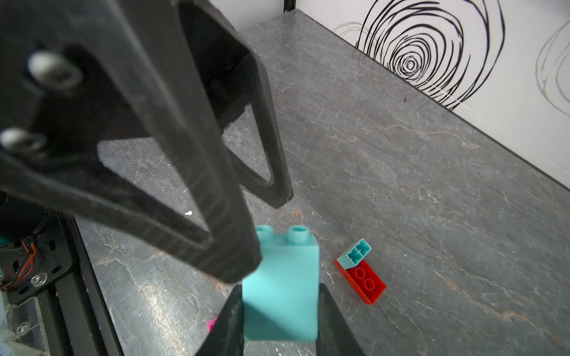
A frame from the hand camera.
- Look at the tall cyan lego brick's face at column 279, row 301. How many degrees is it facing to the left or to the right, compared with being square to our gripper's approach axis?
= 1° right.
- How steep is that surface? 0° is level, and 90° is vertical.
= 35°.
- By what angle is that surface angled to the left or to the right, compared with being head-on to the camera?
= 0°.
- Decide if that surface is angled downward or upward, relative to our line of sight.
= Down.
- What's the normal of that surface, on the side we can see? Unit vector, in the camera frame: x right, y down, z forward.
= [0.03, 0.11, -0.99]
